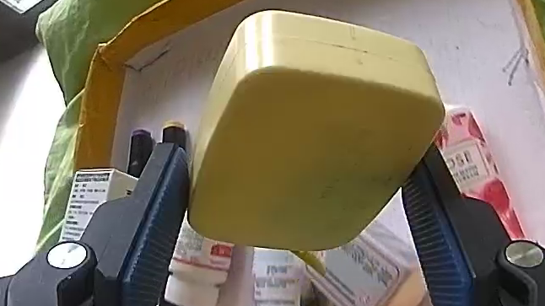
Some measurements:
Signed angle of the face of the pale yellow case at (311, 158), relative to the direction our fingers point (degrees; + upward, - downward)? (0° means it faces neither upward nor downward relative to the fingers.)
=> -21
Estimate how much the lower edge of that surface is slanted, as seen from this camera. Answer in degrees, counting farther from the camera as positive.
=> 51
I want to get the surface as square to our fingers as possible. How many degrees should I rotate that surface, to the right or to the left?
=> turn it 2° left
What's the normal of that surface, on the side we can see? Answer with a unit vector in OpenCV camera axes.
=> [0.01, 0.77, -0.64]
